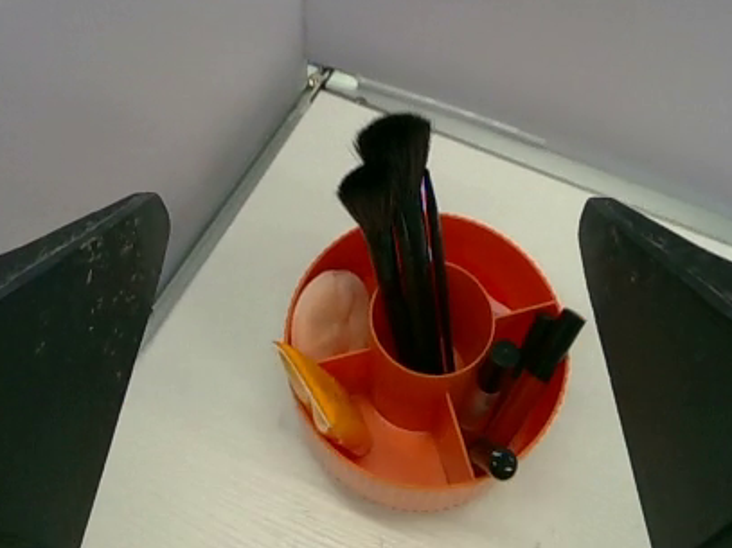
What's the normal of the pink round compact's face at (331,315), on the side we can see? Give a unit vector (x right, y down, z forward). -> [0.38, -0.14, -0.92]
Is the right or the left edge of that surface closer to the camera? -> Left
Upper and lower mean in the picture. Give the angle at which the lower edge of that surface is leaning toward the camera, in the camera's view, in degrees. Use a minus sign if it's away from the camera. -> 5
